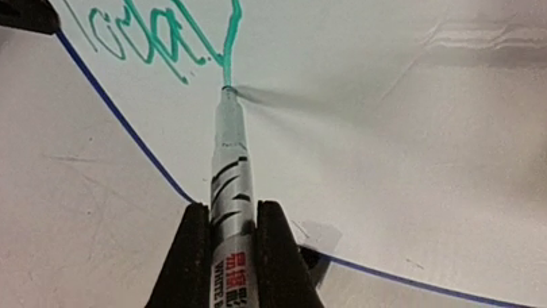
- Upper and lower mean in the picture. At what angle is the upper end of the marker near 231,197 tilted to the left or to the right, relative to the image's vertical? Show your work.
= Ends: upper 229,87; lower 232,307
Result: To the left by 1°
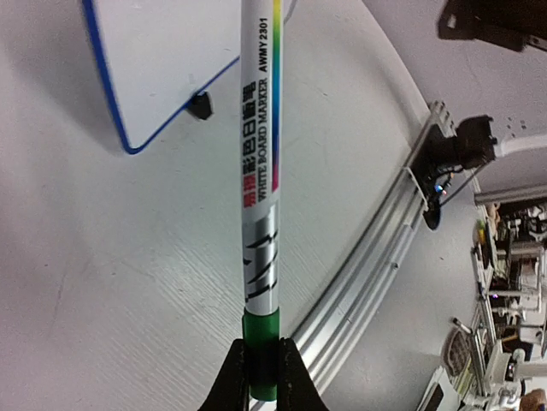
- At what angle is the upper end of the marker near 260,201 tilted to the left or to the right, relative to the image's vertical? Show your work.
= Ends: upper 260,0; lower 262,402
Result: 0°
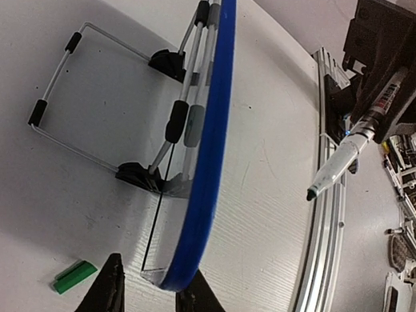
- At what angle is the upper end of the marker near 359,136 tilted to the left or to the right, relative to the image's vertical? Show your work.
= Ends: upper 403,66; lower 308,200
Result: To the right by 36°
